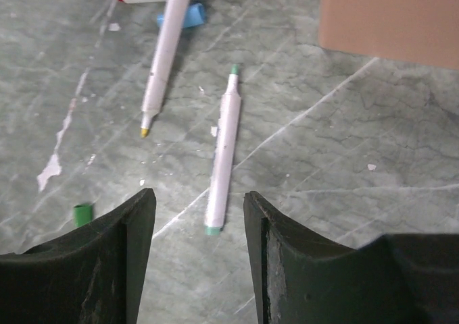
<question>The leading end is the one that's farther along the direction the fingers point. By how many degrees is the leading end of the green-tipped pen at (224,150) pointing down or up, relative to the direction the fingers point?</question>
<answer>up by 49 degrees</answer>
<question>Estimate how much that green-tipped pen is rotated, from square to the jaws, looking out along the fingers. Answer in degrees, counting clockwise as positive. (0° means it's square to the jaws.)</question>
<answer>9</answer>
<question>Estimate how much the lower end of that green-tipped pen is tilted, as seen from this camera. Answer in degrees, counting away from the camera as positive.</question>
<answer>7</answer>
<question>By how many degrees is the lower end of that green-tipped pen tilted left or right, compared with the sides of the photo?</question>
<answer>left by 7 degrees</answer>
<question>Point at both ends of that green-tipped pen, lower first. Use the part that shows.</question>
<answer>(213,235) and (235,64)</answer>
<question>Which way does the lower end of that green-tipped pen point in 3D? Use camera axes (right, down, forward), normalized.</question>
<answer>[-0.13, 0.98, 0.15]</answer>
